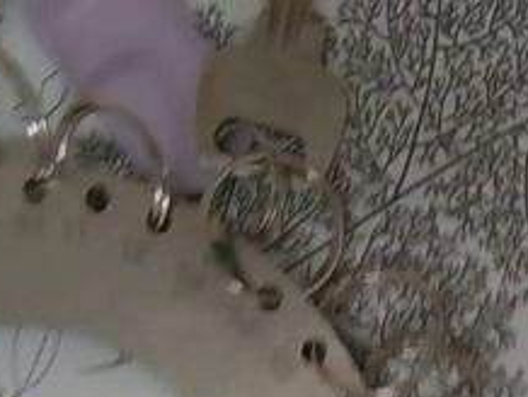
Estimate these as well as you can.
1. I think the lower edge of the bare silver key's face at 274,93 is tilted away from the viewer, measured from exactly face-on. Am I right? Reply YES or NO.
NO
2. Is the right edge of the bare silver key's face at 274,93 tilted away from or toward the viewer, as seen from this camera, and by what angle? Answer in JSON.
{"direction": "toward", "degrees": 14}
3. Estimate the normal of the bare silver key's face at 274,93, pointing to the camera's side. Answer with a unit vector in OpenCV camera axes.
x=-0.25, y=-0.18, z=-0.95
